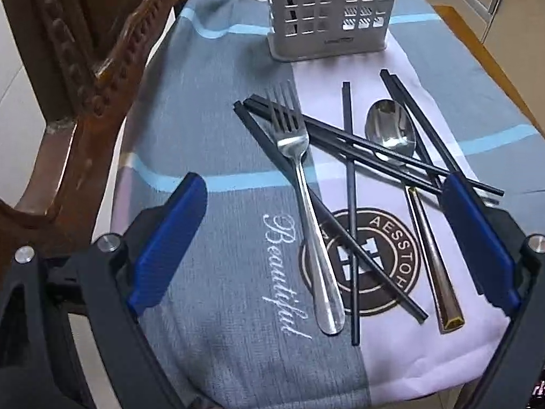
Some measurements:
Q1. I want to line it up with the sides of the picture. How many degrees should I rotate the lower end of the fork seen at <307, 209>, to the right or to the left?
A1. Turn it left by 12°

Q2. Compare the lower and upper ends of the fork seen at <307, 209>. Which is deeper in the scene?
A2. Upper

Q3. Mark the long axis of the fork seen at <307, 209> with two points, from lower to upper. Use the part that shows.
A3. <336, 334> and <281, 82>

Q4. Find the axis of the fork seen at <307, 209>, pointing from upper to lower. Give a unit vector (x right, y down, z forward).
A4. [0.13, 0.90, -0.42]

